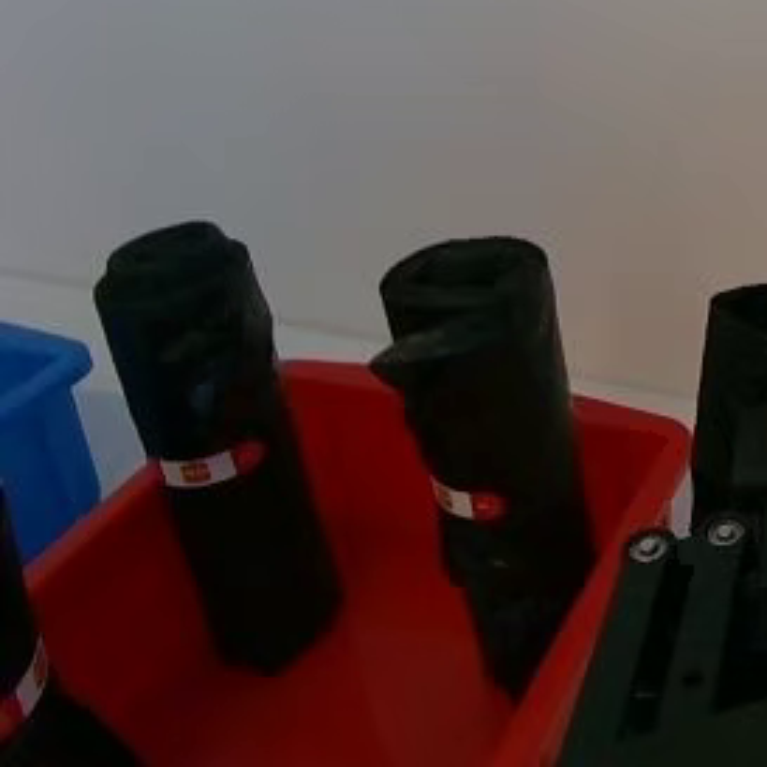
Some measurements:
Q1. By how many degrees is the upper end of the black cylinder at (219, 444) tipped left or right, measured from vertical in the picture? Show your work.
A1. Ends: upper (146, 234); lower (295, 660)
Result: Left by 19 degrees.

